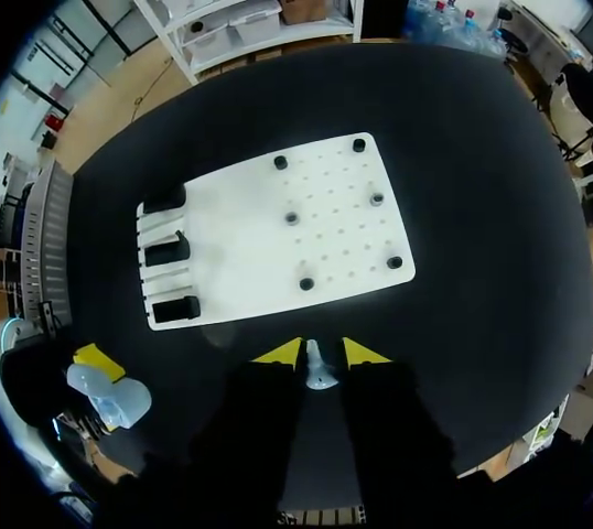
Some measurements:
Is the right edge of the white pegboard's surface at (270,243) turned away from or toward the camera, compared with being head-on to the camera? Toward the camera.
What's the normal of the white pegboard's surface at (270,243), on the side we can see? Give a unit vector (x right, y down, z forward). [-0.15, -0.05, -0.99]
